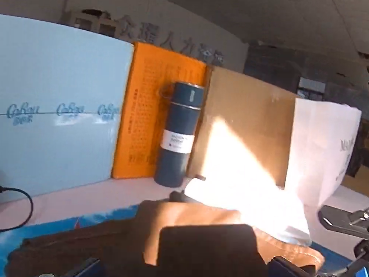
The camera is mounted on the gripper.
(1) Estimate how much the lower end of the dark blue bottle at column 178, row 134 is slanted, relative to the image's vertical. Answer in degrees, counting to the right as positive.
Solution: -14
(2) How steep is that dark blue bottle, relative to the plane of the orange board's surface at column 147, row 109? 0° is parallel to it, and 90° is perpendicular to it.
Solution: 4°
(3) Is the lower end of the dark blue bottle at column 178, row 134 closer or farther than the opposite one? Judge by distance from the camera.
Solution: farther
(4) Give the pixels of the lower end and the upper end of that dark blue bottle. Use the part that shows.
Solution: column 166, row 186 and column 191, row 83
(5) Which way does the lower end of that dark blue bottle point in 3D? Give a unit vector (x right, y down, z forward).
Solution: x=-0.24, y=0.95, z=0.19
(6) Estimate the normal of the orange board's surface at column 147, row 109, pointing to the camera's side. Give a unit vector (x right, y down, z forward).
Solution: x=0.66, y=0.23, z=-0.71
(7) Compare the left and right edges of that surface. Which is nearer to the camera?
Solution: the left edge
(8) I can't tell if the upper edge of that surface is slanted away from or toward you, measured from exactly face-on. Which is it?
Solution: toward me
